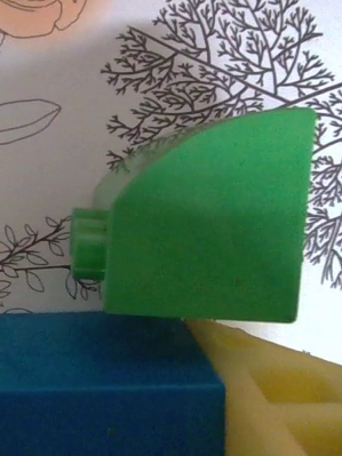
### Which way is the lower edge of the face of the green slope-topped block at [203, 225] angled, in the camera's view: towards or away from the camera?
Away

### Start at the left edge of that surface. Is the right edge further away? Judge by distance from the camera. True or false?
True

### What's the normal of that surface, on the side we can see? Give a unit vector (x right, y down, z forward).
(0.23, 0.18, -0.96)

